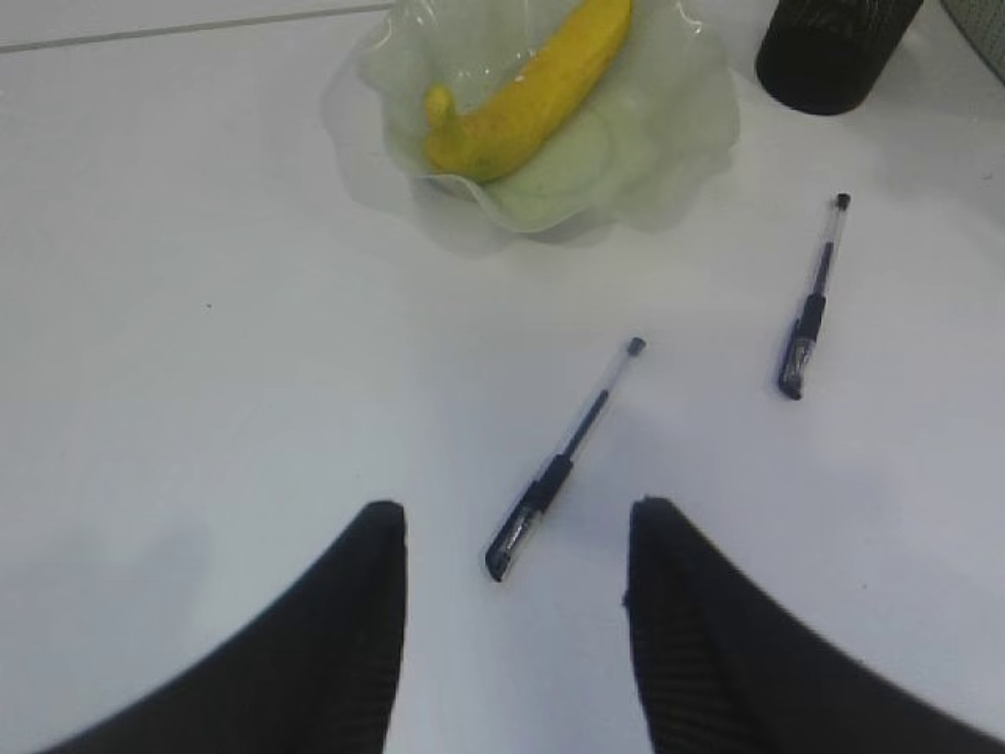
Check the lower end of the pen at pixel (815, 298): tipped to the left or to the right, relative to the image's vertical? to the left
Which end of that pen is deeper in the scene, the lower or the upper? the upper end
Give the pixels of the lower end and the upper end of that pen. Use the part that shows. (787, 397) and (845, 193)
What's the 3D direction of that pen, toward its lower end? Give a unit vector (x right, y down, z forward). [-0.41, 0.77, -0.49]
